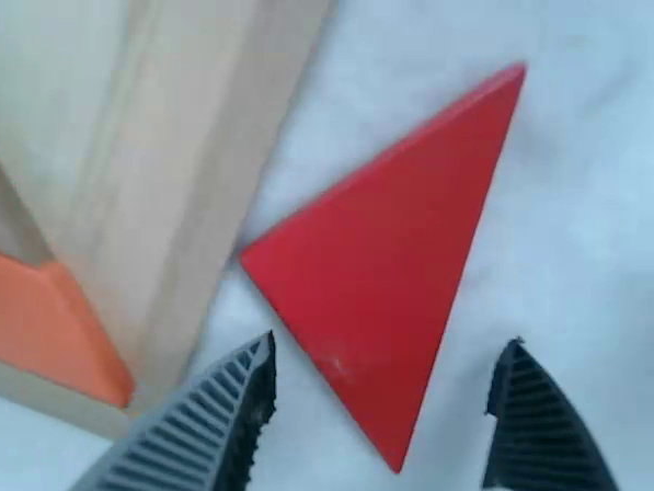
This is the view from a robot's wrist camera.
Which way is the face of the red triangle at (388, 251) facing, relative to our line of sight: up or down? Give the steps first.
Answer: Normal (right, down, forward): [0.03, 0.26, -0.97]
Result: down
